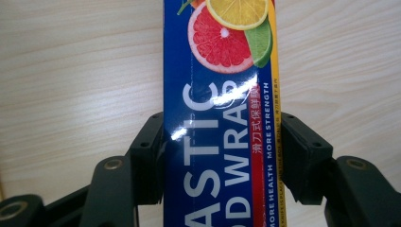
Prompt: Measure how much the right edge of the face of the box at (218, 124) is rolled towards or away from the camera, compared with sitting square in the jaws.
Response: away from the camera by 2°

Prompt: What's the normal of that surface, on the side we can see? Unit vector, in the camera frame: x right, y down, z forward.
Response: [0.04, -0.13, -0.99]

